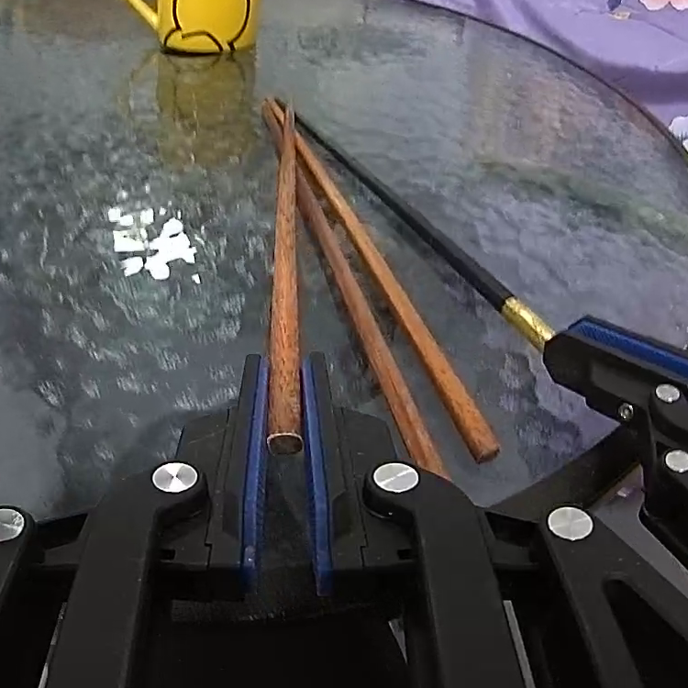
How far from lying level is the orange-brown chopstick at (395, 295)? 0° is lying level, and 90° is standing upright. 2 degrees
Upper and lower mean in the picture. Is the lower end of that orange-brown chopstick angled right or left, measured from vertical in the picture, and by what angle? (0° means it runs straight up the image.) Right by 32 degrees
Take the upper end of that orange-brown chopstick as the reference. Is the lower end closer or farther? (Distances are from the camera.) Closer
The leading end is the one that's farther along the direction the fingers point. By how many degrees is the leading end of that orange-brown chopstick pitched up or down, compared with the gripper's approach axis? Up by 18 degrees
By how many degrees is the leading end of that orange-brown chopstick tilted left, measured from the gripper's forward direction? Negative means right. 15
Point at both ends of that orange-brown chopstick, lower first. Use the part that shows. (492, 458) and (293, 134)
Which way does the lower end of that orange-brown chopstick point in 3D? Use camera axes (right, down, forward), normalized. x=0.32, y=0.69, z=-0.64
